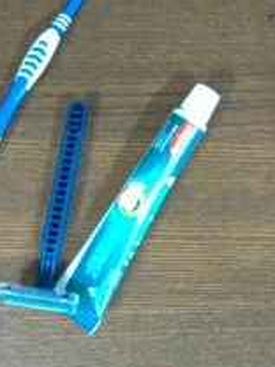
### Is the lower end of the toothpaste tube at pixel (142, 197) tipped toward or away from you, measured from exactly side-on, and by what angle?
5° away from me

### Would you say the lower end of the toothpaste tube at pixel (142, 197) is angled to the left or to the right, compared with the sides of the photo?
to the left

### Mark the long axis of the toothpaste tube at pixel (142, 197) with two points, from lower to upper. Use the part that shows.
(68, 320) and (208, 87)

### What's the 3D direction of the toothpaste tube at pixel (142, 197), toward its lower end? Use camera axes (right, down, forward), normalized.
[-0.52, 0.85, 0.06]

